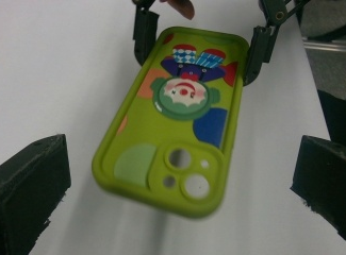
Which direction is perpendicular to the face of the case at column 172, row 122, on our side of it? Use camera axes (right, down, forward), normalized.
(0.01, -0.56, -0.83)
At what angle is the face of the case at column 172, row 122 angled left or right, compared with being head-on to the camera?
right by 1 deg
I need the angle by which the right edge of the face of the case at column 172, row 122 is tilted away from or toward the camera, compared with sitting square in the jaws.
toward by 2 deg
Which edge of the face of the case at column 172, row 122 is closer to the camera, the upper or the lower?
lower
